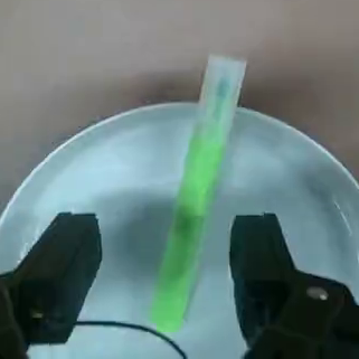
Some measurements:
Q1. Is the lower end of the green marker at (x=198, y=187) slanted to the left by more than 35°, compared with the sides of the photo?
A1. No

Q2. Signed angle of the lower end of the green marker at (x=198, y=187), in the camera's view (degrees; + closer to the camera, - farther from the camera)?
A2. -23

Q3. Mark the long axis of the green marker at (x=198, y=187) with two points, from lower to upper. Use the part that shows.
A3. (x=163, y=331) and (x=229, y=58)

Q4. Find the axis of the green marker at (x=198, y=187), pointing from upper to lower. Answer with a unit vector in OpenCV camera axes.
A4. x=-0.21, y=0.91, z=0.34

